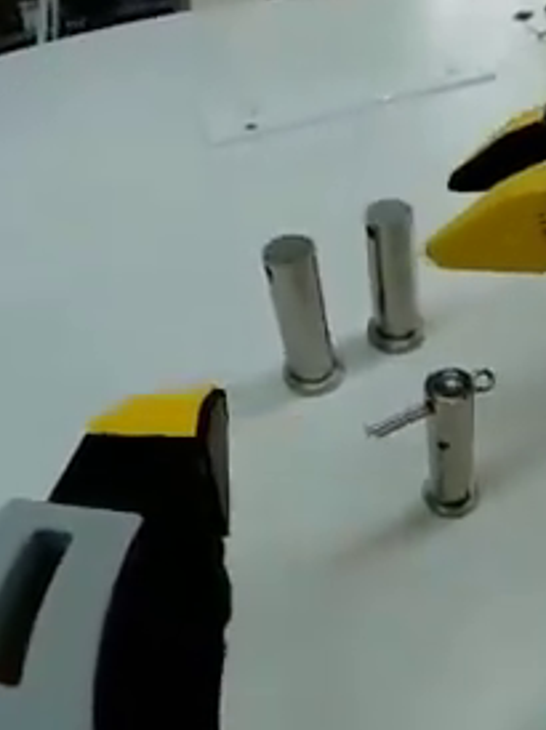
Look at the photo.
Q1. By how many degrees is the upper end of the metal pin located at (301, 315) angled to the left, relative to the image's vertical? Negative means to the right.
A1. 12

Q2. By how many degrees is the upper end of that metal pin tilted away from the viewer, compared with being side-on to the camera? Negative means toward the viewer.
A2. -41

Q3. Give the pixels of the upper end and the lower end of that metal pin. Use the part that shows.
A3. (286, 235) and (318, 393)

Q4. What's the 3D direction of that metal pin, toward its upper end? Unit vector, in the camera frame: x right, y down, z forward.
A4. x=-0.18, y=-0.69, z=-0.70

